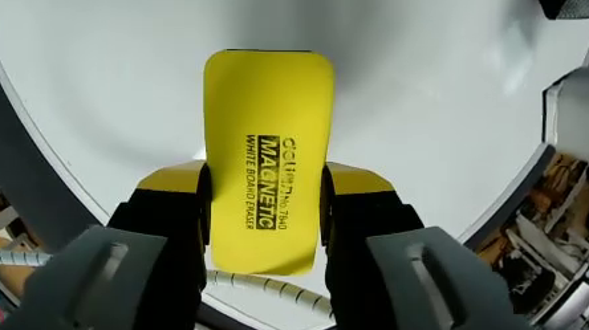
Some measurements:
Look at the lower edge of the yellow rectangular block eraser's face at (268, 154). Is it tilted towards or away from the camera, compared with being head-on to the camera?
away
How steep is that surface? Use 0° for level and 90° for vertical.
6°
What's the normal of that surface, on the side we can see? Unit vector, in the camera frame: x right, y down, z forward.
x=0.08, y=0.36, z=-0.93
